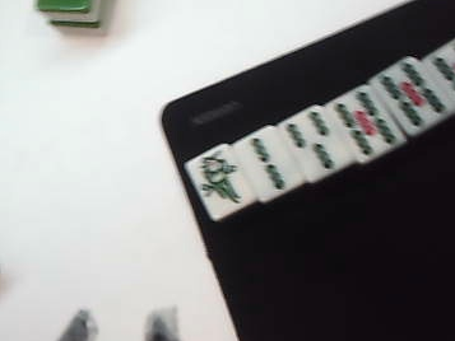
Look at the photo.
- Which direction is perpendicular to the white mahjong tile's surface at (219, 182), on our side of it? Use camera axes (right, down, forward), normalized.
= x=-0.16, y=-0.17, z=-0.97
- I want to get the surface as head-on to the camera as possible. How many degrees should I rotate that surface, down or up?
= Turn it 9° down
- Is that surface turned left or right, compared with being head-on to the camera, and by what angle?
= 10° left
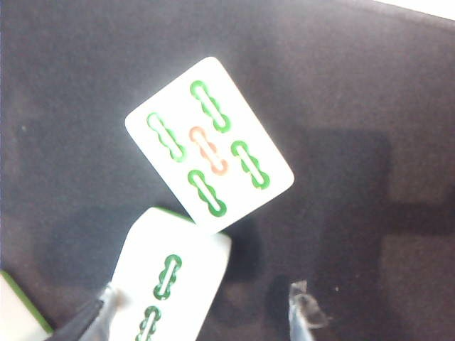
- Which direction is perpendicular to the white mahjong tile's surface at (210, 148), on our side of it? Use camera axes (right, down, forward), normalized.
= x=-0.09, y=0.22, z=-0.97
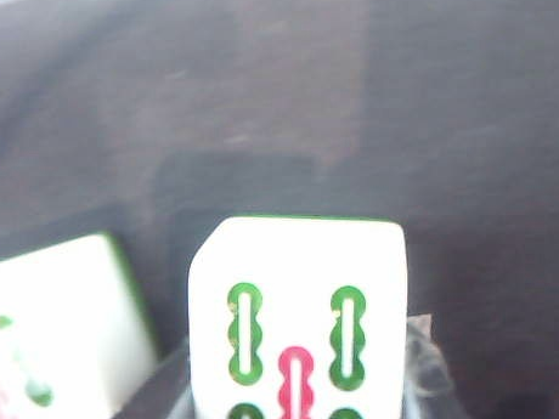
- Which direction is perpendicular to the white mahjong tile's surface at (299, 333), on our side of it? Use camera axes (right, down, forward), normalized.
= x=-0.11, y=0.25, z=-0.96
